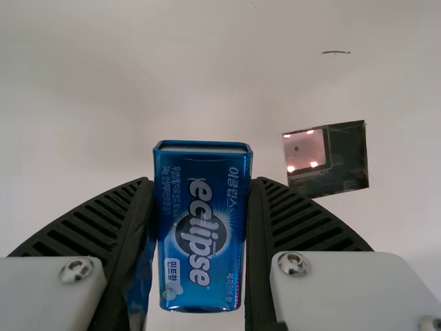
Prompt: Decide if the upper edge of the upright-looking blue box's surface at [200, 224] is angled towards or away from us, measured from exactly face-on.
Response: Towards.

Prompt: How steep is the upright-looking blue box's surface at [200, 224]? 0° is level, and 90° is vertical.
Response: 5 degrees.

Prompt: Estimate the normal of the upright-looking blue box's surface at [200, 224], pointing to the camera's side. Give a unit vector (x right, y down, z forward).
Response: (-0.01, 0.23, -0.97)

